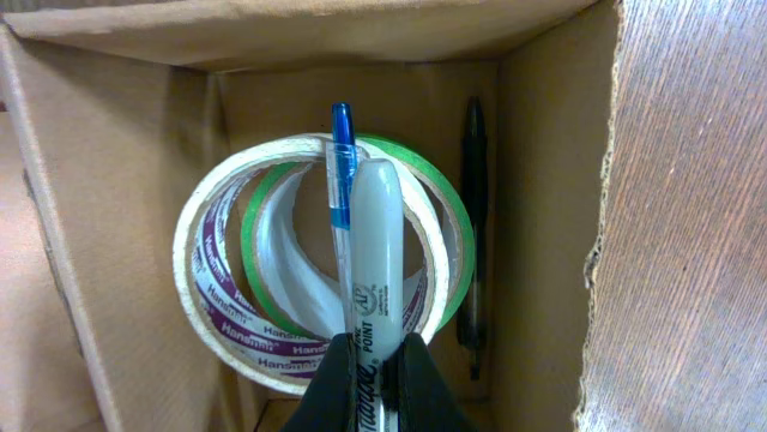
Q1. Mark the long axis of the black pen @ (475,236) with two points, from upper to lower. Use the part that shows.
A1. (476,96) and (473,379)

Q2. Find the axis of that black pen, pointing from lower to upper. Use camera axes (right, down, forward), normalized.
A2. (-0.06, -0.96, -0.28)

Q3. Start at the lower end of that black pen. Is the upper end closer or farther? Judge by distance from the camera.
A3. closer

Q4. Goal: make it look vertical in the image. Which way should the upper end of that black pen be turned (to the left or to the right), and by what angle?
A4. turn it 1 degree left

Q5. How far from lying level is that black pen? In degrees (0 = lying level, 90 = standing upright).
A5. 1 degree

